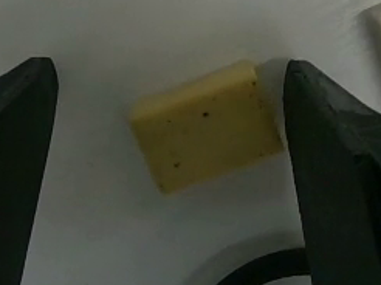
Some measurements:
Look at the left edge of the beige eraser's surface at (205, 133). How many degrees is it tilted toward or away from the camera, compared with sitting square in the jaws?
0°
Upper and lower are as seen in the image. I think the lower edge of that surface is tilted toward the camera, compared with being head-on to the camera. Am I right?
nope
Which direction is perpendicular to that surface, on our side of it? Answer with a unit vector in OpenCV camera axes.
(0.00, 0.46, -0.89)
